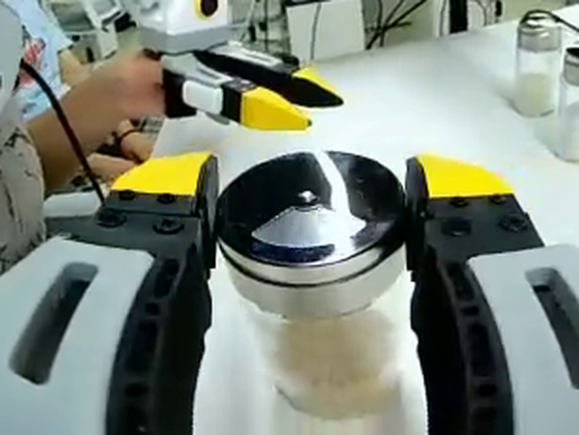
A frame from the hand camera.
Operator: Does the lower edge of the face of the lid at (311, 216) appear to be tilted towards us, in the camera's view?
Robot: yes
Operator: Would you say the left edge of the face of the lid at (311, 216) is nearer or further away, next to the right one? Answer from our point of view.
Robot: further away
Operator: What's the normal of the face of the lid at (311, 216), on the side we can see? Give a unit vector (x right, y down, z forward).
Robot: (-0.14, -0.65, -0.75)
